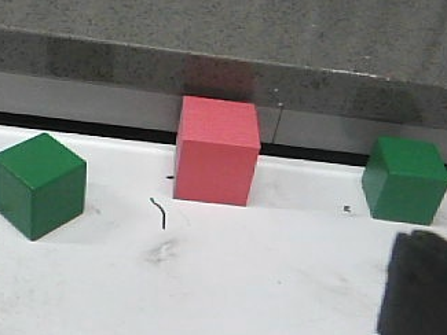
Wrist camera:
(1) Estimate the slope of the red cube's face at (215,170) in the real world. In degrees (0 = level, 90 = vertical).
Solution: 88°
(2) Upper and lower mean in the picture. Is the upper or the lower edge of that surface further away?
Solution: The lower edge
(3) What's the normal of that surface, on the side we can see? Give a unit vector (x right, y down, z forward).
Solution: x=0.02, y=0.65, z=-0.76
